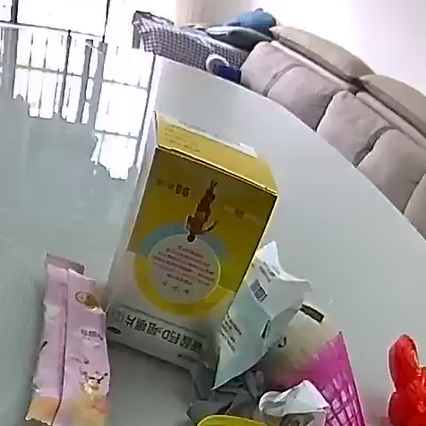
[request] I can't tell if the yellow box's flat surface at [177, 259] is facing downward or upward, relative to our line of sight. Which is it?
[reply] down
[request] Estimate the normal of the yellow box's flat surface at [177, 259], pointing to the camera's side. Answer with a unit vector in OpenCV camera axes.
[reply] [0.08, 0.42, -0.90]
